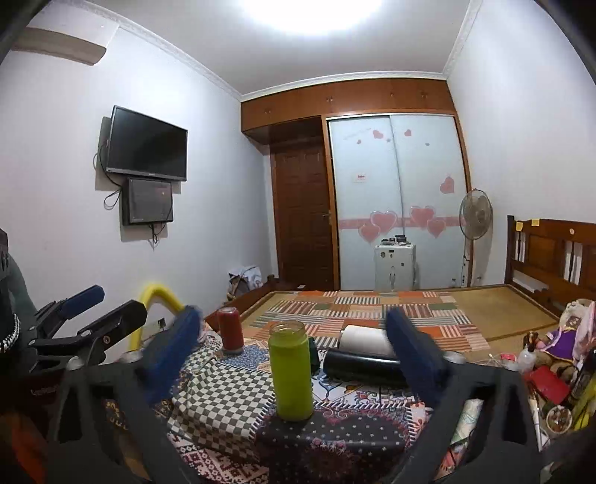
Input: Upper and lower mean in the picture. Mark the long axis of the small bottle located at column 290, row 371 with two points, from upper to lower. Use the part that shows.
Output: column 286, row 321 and column 296, row 421
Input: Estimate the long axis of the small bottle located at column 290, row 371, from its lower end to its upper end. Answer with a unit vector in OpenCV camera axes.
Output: (-0.08, -1.00, -0.01)
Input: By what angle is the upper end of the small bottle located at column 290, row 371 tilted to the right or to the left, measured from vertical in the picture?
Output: Left by 6°
